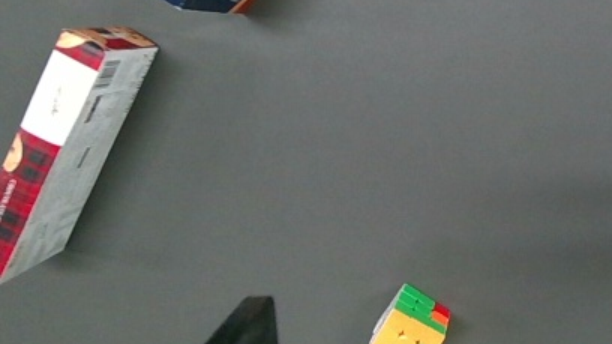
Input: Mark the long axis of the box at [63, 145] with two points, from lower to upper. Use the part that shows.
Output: [10, 282] and [110, 22]
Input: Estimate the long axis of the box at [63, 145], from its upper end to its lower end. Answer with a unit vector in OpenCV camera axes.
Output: [-0.37, 0.84, 0.39]
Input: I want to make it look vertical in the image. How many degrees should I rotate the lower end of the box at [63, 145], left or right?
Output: Turn it right by 21 deg.
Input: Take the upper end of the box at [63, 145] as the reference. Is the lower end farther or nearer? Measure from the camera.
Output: Farther.
